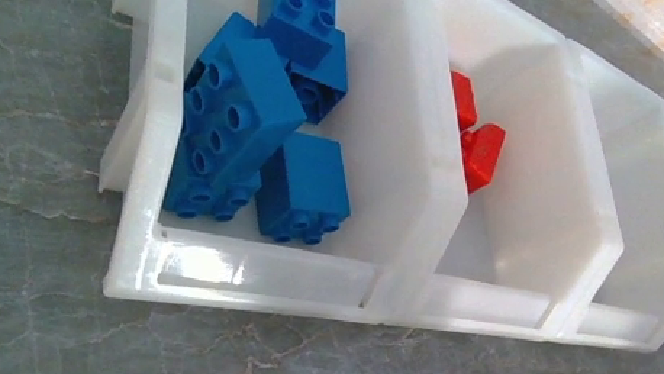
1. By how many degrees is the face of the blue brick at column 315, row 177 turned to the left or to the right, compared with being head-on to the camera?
32° to the right
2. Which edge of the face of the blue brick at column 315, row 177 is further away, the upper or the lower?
The upper edge
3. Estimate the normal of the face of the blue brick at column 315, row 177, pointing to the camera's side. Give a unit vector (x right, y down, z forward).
[0.49, -0.45, -0.75]
